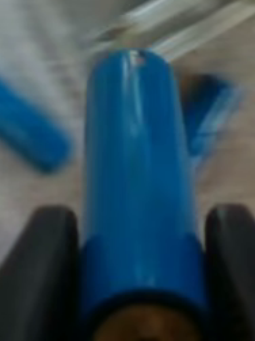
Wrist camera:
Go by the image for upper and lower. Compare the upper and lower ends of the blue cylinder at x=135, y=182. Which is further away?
The upper end
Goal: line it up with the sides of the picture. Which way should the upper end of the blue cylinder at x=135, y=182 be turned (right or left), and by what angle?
Turn it right by 5°
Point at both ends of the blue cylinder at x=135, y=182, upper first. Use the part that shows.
x=124, y=51 and x=147, y=322
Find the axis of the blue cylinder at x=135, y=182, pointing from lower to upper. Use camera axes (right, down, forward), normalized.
(-0.04, -0.57, 0.82)
